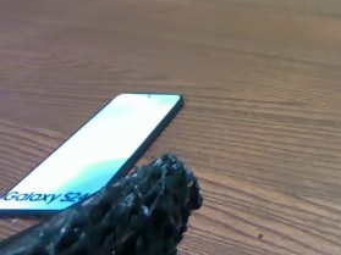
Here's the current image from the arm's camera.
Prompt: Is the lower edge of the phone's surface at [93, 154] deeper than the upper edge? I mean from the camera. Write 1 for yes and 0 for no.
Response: 0

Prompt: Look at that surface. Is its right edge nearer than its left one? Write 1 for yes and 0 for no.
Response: 1

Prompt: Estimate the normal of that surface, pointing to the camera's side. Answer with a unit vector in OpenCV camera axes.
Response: x=-0.24, y=-0.80, z=-0.54

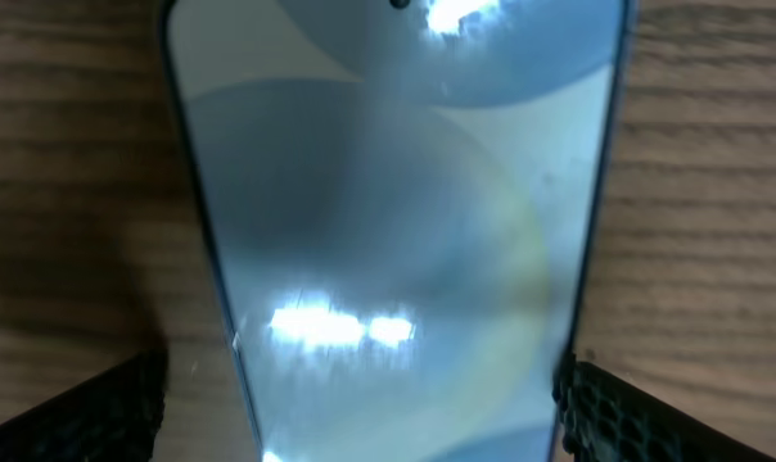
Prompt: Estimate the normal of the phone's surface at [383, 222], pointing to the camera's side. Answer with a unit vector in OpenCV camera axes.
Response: x=0.12, y=0.37, z=-0.92

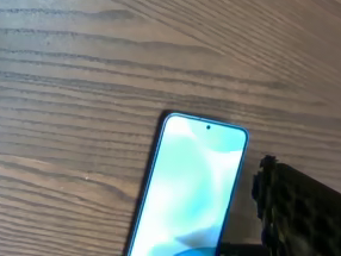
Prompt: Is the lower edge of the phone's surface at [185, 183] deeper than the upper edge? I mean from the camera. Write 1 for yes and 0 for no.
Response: 1

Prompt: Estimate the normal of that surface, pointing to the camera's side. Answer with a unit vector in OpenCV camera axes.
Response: x=0.60, y=0.31, z=-0.74

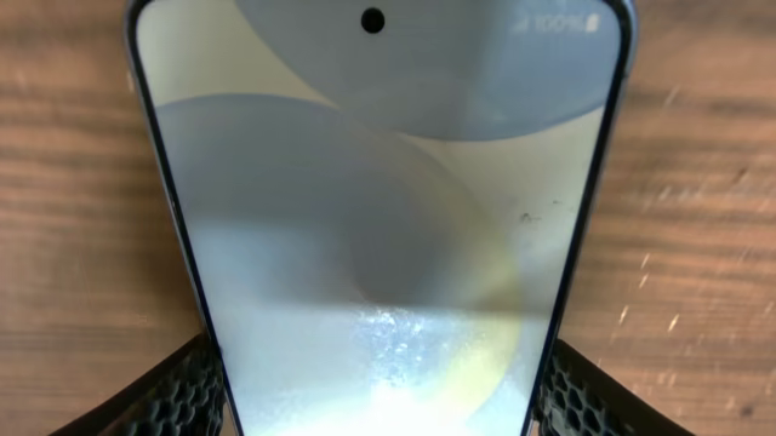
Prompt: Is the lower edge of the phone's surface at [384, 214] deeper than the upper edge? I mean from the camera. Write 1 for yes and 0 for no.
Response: 1

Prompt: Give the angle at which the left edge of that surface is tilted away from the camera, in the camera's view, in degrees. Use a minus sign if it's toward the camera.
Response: 2

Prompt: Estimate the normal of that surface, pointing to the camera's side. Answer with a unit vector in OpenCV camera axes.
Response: x=-0.03, y=0.44, z=-0.90

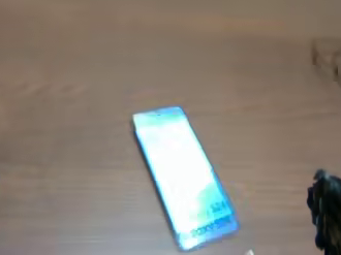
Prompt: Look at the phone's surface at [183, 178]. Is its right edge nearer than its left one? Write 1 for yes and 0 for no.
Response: 0

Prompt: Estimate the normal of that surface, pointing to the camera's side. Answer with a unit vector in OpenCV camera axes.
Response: x=0.22, y=-0.59, z=-0.78

